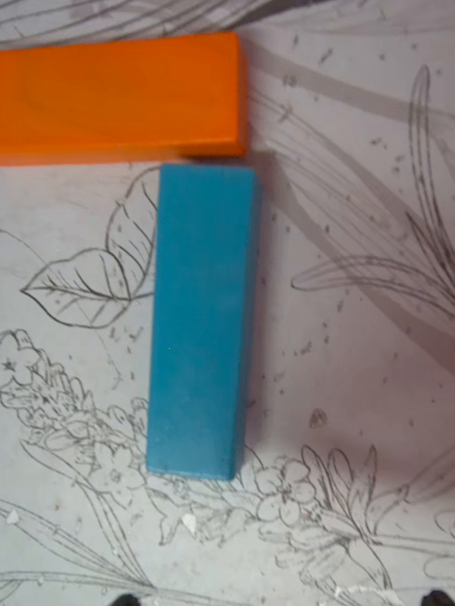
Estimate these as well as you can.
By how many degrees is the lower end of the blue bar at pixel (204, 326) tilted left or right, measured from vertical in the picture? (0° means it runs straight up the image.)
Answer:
Left by 4°.
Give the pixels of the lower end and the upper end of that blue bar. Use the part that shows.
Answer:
(194, 478) and (214, 163)
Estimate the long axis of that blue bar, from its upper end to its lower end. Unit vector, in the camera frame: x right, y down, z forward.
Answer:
(-0.08, 1.00, -0.04)
